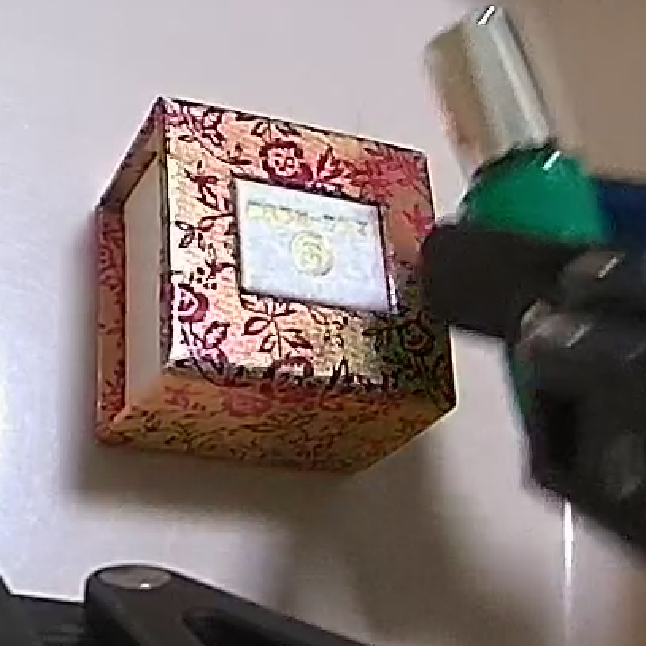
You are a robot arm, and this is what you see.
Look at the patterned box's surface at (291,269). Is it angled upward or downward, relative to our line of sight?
up
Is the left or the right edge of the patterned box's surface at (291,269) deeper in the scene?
right
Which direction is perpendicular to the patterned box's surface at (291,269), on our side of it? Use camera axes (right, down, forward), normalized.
[0.46, -0.37, -0.81]
